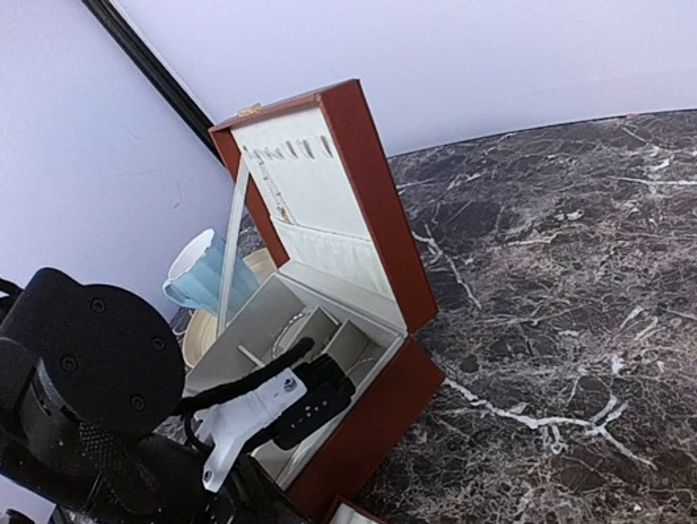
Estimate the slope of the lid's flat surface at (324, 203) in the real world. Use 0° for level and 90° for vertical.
74 deg
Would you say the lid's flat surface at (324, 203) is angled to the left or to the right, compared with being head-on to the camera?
left
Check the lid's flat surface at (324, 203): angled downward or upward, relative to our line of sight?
down
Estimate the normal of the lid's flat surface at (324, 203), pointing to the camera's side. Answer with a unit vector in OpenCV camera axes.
(-0.77, 0.51, -0.38)
